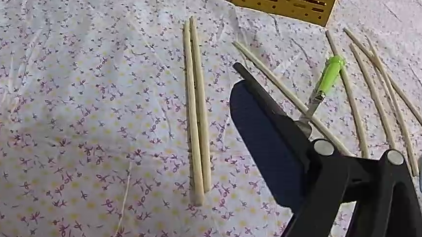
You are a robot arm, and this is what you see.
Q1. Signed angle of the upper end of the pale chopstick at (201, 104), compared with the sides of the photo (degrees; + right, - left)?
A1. -5

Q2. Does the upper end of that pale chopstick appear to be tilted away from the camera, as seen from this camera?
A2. Yep.

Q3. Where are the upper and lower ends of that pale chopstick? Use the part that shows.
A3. (190, 16) and (206, 191)

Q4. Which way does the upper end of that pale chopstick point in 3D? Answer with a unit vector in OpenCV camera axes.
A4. x=-0.11, y=-0.79, z=0.60

